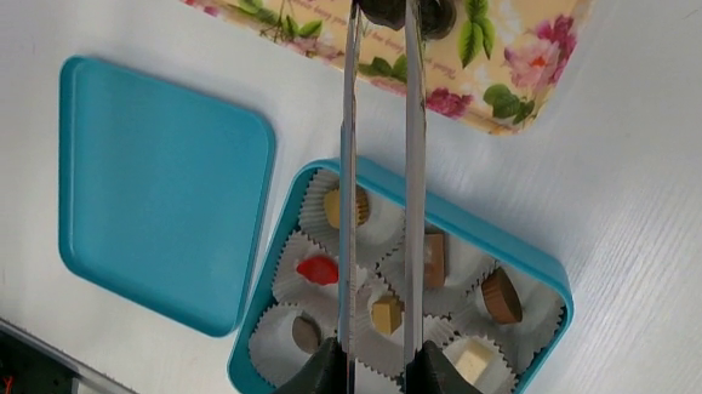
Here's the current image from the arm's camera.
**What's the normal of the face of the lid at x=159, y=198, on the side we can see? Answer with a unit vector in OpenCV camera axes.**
(-0.36, 0.12, -0.93)

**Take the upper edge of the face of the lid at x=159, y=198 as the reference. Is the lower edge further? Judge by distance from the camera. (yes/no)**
Yes.

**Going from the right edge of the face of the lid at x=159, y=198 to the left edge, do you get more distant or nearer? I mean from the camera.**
More distant.

